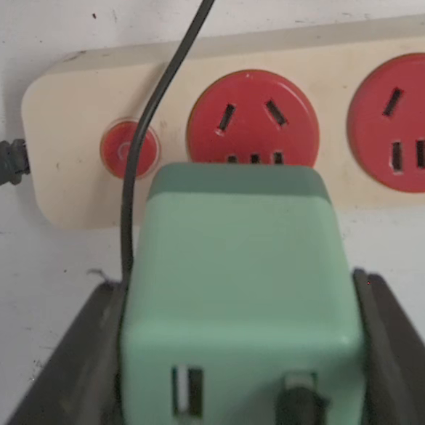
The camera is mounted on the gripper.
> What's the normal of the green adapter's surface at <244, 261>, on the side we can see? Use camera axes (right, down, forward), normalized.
(0.03, -0.74, -0.67)
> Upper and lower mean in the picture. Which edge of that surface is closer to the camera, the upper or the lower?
Lower
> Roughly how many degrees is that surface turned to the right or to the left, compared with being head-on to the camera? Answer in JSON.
{"direction": "right", "degrees": 5}
